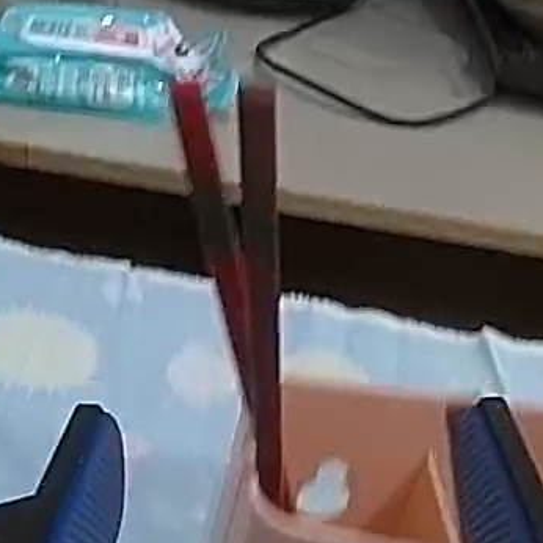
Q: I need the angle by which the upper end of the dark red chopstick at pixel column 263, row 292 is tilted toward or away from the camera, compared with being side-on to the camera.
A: toward by 39 degrees
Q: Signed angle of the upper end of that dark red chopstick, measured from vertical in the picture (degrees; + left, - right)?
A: 2
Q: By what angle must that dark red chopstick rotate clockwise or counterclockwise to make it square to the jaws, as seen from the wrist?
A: turn it clockwise by 2 degrees
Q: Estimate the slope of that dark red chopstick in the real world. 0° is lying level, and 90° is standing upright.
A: 76 degrees
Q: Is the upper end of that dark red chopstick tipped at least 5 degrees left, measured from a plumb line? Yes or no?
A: yes
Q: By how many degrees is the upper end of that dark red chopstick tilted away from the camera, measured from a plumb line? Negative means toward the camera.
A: -2
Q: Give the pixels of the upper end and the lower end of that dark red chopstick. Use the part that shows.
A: column 255, row 79 and column 272, row 504
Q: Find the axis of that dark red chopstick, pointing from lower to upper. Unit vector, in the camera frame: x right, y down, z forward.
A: (-0.03, -0.81, -0.58)
